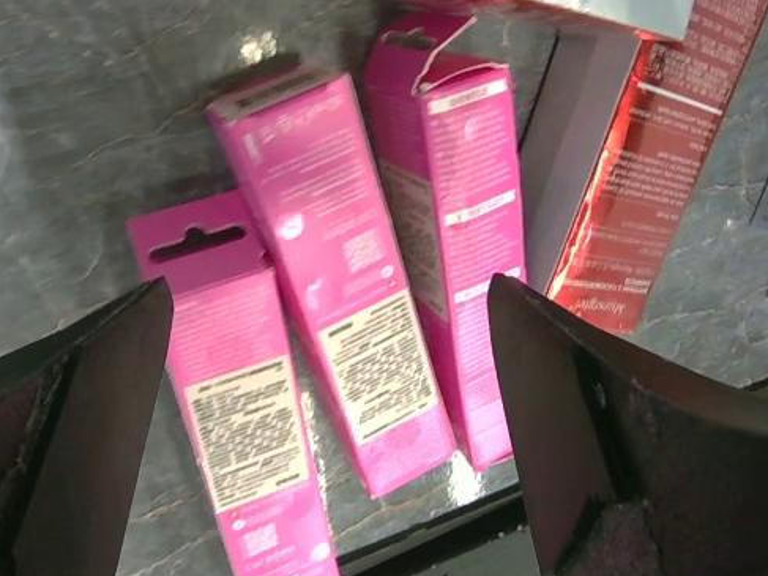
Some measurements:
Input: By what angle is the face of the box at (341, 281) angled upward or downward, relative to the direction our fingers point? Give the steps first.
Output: Normal (right, down, forward): x=0.44, y=0.42, z=-0.79
Fingers: x=-0.05, y=-0.84, z=0.54
Result: Up by 30°
